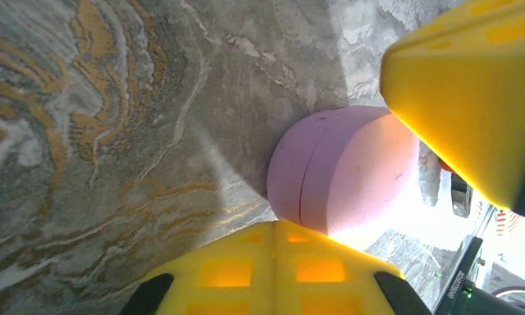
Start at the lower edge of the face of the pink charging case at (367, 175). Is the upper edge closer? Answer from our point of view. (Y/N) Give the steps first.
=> Normal (right, down, forward): [0.57, 0.20, -0.80]
Result: Y
